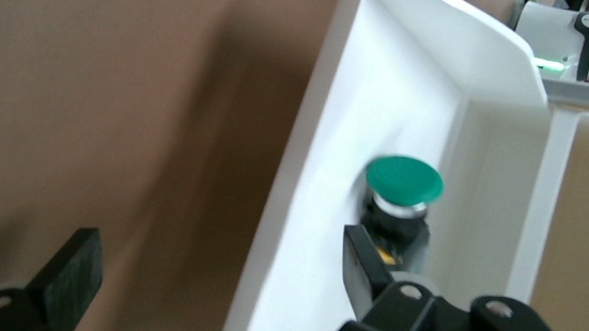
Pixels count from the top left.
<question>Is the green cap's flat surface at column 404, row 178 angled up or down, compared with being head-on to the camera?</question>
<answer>Up</answer>
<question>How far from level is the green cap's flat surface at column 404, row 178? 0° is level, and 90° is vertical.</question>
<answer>76°</answer>
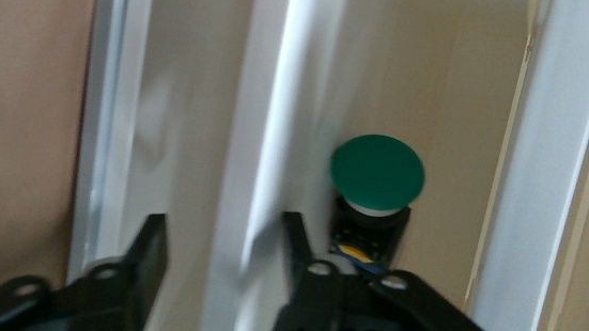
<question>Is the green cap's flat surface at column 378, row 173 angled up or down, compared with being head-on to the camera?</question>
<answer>Up</answer>
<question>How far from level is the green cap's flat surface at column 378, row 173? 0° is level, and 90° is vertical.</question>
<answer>78°</answer>
